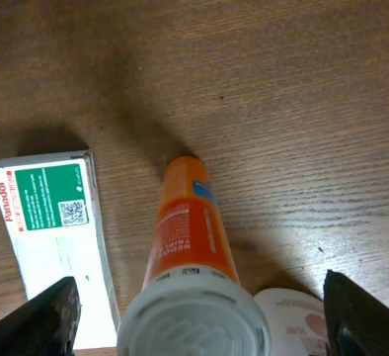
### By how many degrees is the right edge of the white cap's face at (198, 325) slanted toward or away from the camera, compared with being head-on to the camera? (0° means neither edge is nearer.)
4° away

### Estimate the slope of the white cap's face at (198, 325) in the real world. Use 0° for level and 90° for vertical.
4°

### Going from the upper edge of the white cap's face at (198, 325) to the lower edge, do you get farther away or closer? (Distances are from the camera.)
farther away

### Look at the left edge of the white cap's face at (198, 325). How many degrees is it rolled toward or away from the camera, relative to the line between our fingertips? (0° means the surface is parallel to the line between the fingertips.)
2° toward

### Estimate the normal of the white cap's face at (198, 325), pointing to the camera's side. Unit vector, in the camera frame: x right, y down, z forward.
[0.04, 0.21, -0.98]

